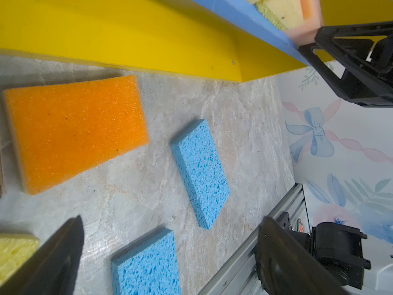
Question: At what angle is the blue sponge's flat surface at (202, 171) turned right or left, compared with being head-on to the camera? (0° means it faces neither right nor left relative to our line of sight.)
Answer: right by 55 degrees

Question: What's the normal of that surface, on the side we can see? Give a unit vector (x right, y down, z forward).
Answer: x=0.81, y=-0.05, z=-0.58

